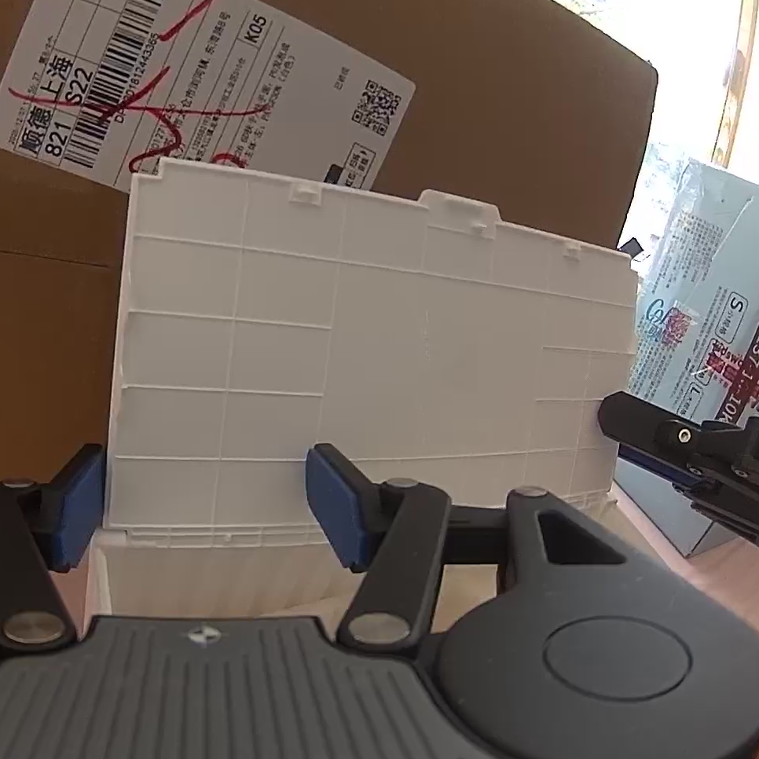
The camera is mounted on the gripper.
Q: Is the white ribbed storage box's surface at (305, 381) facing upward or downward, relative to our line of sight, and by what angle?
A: down by 10°
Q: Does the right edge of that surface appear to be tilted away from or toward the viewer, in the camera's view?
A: away
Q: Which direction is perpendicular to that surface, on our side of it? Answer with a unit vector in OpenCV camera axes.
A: [0.49, 0.15, -0.86]
